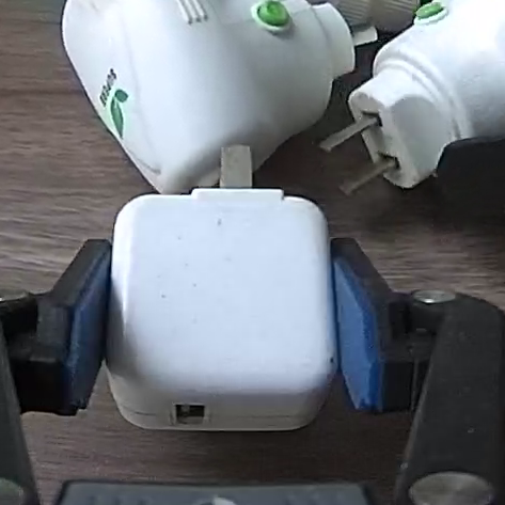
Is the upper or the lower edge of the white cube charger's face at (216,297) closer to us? the lower edge
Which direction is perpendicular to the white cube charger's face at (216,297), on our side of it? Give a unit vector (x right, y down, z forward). [0.03, -0.47, -0.88]
